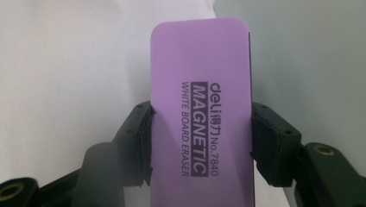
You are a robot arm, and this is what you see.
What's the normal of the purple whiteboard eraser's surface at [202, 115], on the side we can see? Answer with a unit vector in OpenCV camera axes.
x=-0.12, y=-0.09, z=-0.99

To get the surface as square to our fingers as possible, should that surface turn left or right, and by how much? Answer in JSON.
{"turn": "right", "degrees": 8}

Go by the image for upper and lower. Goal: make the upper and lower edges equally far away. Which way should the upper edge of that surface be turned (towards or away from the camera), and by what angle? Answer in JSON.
{"turn": "towards", "degrees": 1}

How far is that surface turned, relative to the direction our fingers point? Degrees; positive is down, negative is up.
-22

